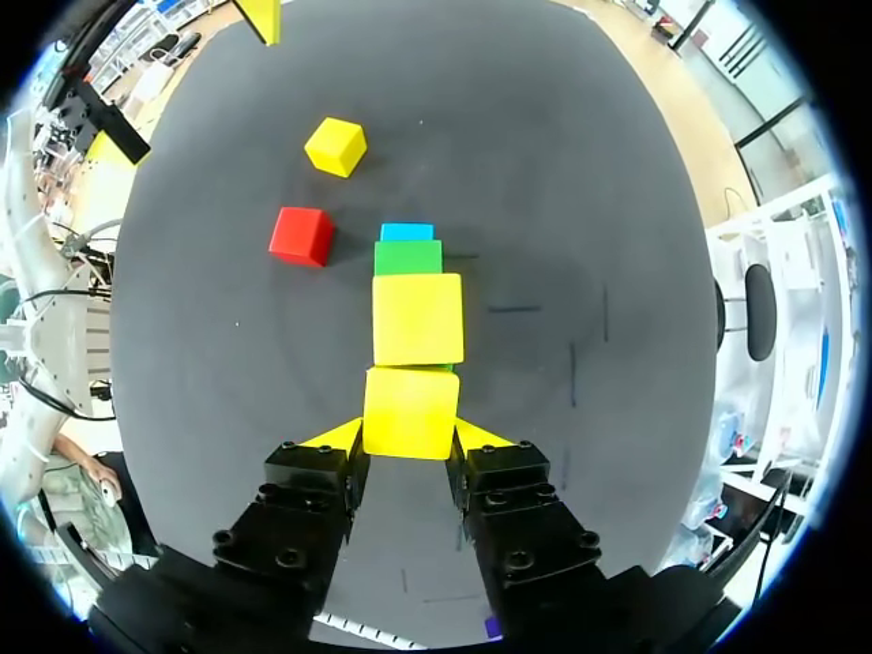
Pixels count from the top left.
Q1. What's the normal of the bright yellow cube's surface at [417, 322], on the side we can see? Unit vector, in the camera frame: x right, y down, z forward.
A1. (0.03, -0.01, -1.00)

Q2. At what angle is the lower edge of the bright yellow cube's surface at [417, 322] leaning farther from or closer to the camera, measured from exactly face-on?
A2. closer to the camera by 2 degrees

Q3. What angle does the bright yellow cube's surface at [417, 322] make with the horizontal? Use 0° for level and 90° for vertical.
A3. 1 degree

